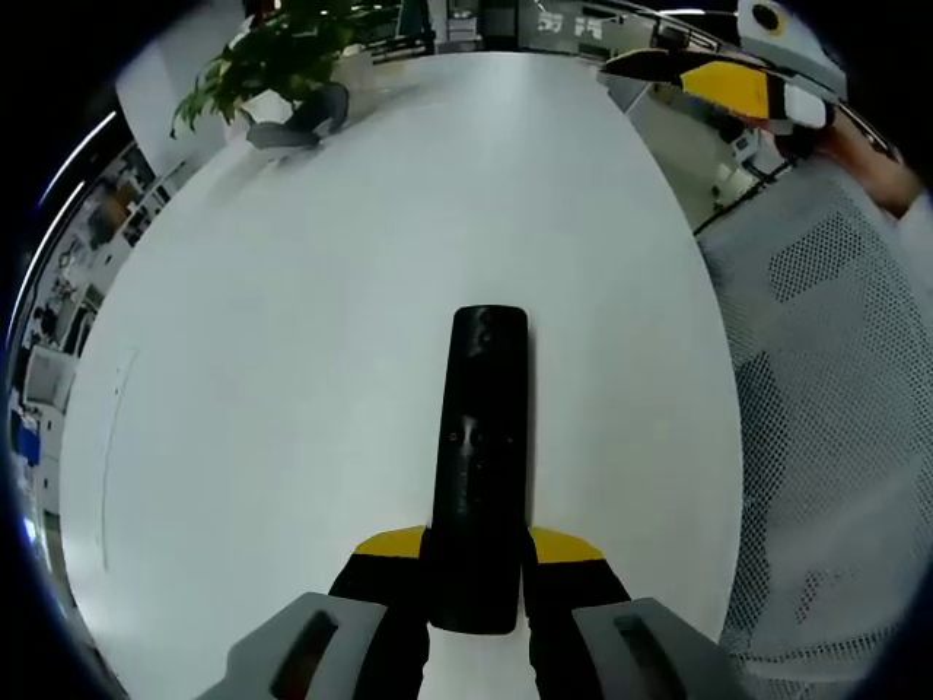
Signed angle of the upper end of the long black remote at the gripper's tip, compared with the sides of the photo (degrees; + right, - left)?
6
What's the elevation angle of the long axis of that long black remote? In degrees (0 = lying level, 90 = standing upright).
0°
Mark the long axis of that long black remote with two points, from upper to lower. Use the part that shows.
(497, 305) and (462, 632)
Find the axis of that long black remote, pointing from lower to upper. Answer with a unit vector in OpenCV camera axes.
x=0.12, y=-0.89, z=0.44
